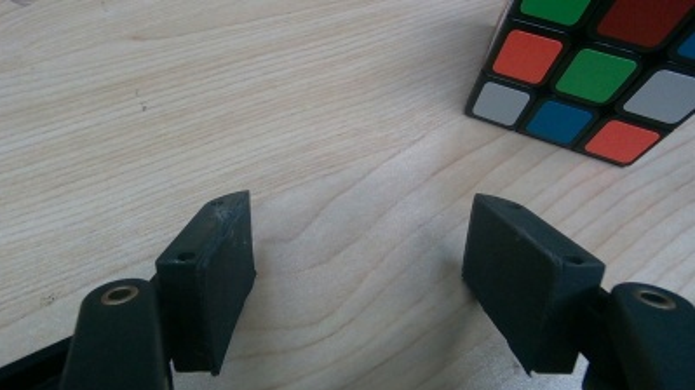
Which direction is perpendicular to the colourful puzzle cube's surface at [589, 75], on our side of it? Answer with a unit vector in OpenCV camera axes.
x=-0.38, y=0.76, z=-0.53
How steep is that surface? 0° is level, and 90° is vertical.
88°
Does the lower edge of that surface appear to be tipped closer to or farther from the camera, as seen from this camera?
farther
